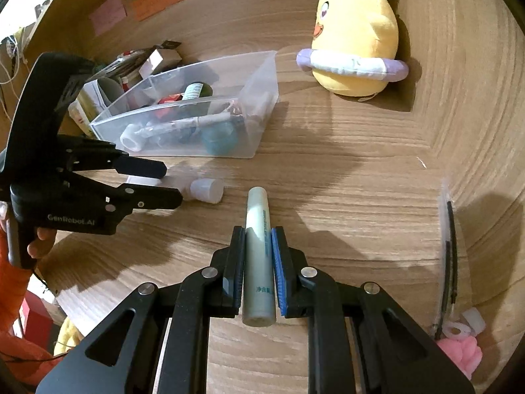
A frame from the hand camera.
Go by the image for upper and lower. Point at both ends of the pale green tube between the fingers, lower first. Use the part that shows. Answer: 260,327 and 258,186
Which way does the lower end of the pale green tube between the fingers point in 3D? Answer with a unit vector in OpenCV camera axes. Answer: (0.03, 0.57, -0.82)
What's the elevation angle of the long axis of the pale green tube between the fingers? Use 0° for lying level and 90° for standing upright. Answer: 16 degrees.
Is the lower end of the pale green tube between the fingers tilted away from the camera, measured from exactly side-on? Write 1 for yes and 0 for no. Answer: 0
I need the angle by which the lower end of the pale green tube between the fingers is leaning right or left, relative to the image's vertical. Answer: 1 degree right.
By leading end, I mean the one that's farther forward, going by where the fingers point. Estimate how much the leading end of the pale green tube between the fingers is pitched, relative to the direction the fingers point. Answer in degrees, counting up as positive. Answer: 16
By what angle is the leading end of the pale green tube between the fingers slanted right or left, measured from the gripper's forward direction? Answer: 0 degrees.
